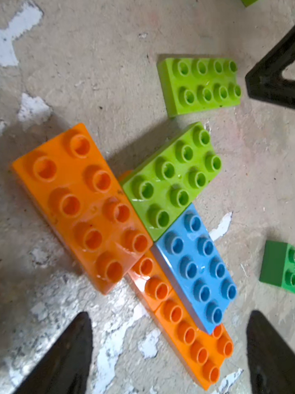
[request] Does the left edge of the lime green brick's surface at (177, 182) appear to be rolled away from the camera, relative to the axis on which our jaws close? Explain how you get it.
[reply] Normal (right, down, forward): [0.51, 0.01, -0.86]
Line between the fingertips: [1.00, 0.00, -0.09]
Result: No.
